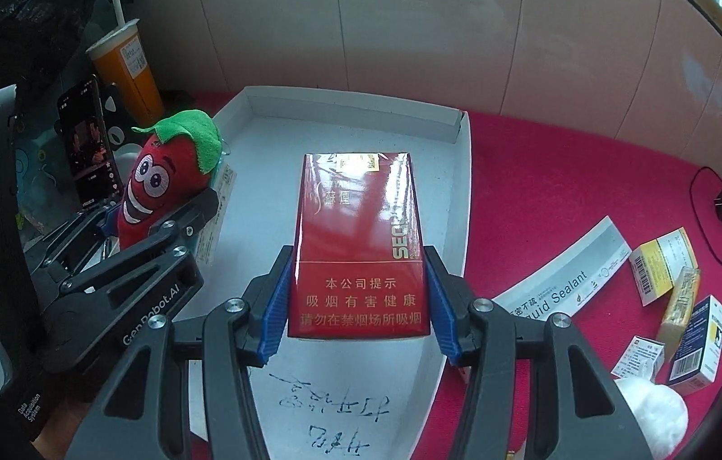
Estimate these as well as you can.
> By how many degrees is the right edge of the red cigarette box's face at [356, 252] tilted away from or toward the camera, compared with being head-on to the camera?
toward the camera by 1°
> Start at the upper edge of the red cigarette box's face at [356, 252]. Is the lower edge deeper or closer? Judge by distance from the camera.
closer
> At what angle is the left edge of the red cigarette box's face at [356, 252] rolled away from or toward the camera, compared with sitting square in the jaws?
away from the camera by 1°
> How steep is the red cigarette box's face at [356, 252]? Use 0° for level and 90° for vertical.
8°
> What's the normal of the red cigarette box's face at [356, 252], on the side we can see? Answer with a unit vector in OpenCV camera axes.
x=0.00, y=-0.40, z=-0.92
